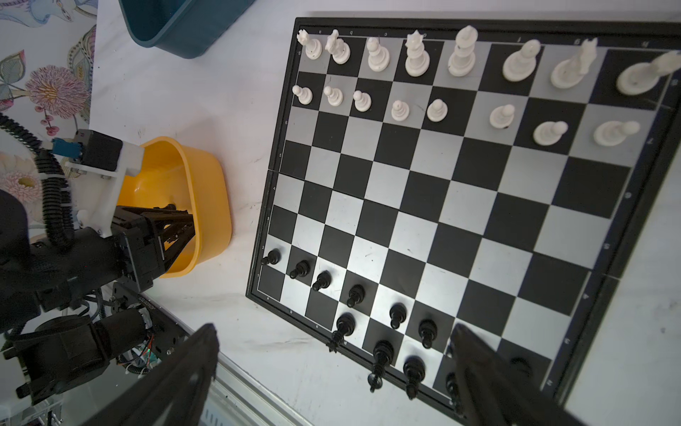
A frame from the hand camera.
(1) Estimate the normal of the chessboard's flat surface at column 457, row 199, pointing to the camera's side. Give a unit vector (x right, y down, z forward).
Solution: x=-0.37, y=0.10, z=-0.92
